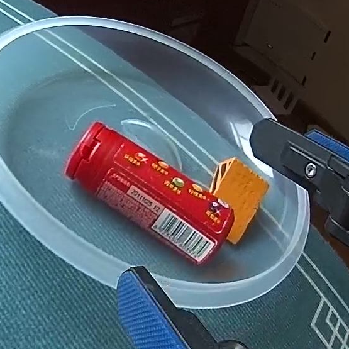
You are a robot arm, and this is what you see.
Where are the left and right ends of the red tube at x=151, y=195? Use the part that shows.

x=75, y=145 and x=225, y=248

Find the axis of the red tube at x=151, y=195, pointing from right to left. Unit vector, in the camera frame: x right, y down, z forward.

[-0.84, -0.54, -0.03]

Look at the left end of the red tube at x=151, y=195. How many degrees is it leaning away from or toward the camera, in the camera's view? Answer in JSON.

{"direction": "toward", "degrees": 1}

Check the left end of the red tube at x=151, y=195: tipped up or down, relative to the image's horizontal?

Up

